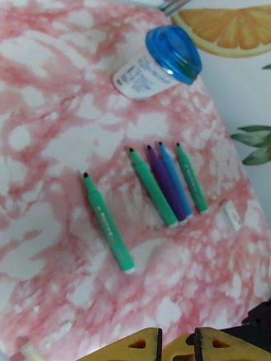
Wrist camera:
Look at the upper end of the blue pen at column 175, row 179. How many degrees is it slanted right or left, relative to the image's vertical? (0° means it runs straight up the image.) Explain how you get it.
Ends: upper column 159, row 142; lower column 191, row 216
Result: 23 degrees left

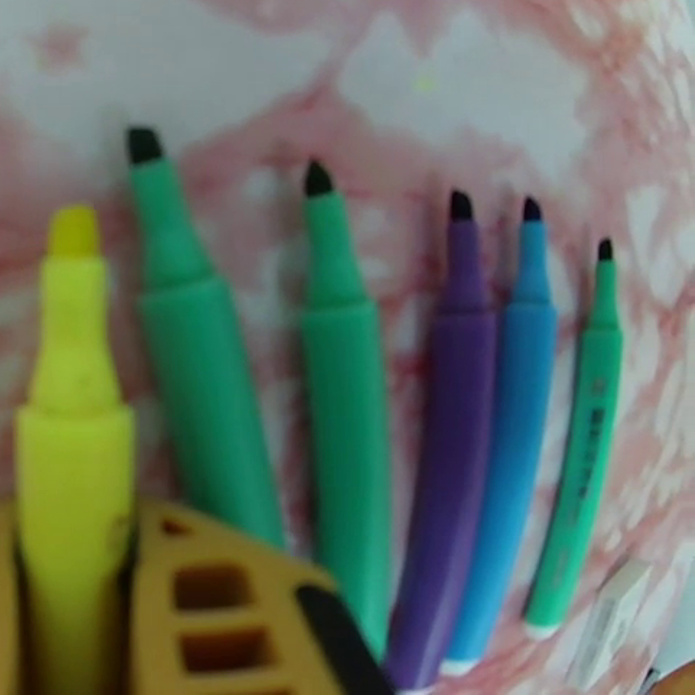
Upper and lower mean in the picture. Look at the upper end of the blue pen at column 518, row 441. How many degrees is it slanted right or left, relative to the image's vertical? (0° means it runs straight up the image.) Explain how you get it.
Ends: upper column 528, row 198; lower column 457, row 674
Result: 8 degrees right

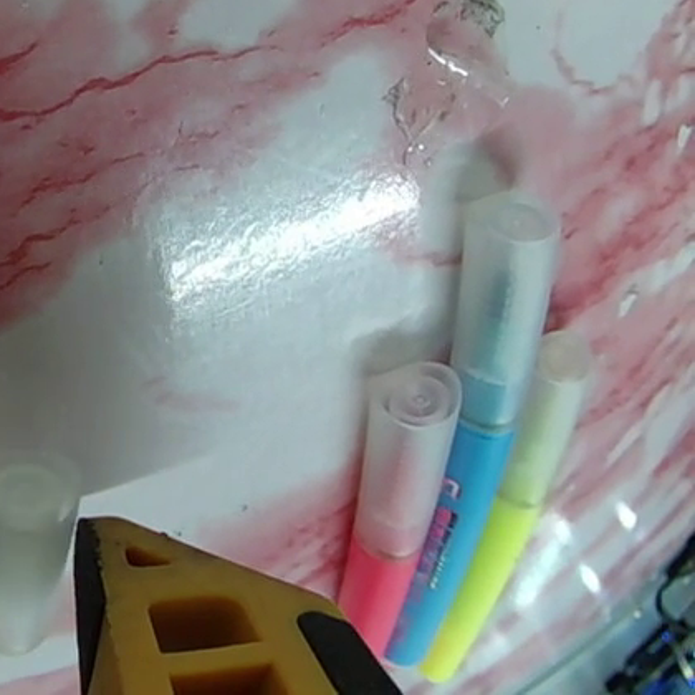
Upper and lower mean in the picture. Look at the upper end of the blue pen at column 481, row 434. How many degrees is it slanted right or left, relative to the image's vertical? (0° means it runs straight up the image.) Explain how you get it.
Ends: upper column 518, row 191; lower column 402, row 665
Result: 14 degrees right

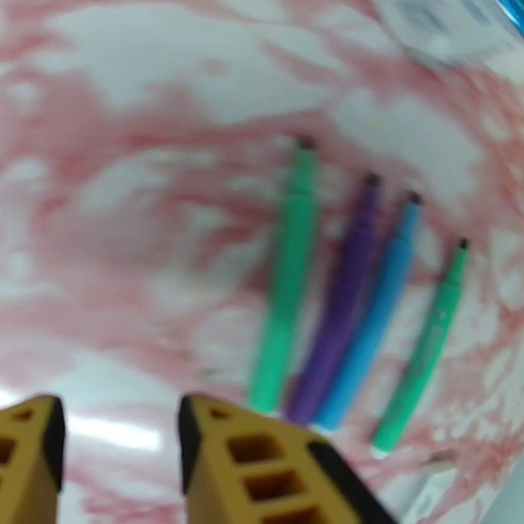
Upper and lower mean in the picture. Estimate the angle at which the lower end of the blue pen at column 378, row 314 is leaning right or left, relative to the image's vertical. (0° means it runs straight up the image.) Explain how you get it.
Ends: lower column 323, row 428; upper column 416, row 193
Result: 22 degrees left

